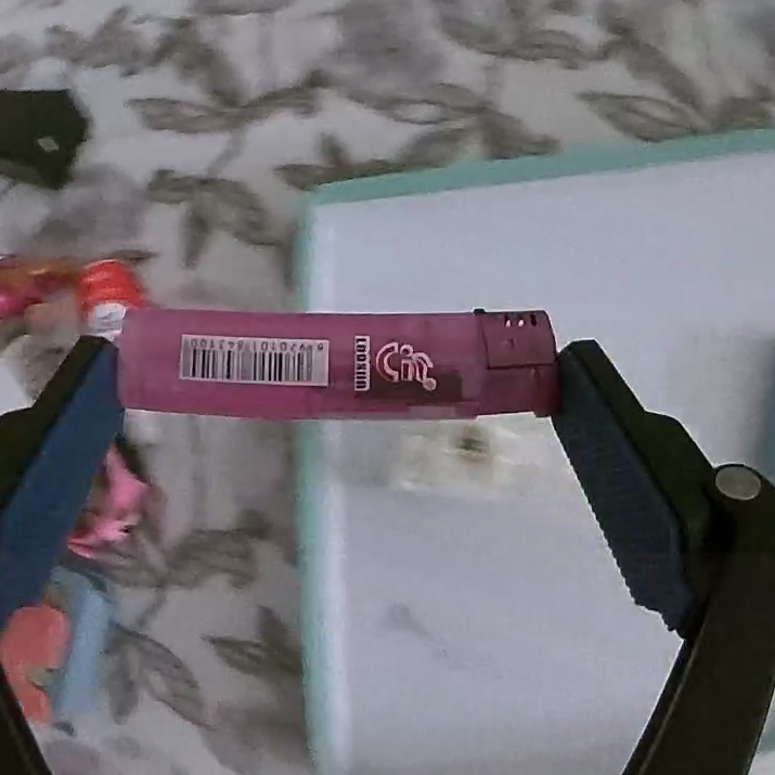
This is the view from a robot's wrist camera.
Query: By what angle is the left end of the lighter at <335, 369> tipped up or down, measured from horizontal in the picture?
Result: Up by 2°
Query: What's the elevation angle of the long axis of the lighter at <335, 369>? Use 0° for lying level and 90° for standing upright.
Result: 6°
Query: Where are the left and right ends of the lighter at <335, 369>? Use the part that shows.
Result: <112, 351> and <559, 370>
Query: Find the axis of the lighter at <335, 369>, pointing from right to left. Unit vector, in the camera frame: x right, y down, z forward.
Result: [-1.00, -0.03, -0.01]
